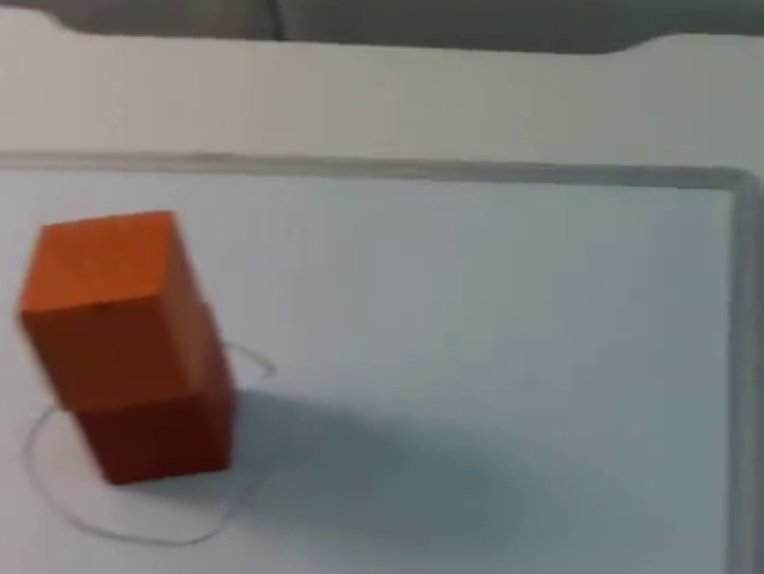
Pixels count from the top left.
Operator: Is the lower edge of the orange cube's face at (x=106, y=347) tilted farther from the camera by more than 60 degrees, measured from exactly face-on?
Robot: no
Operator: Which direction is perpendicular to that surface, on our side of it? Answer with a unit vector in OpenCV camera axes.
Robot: x=0.10, y=0.64, z=-0.76
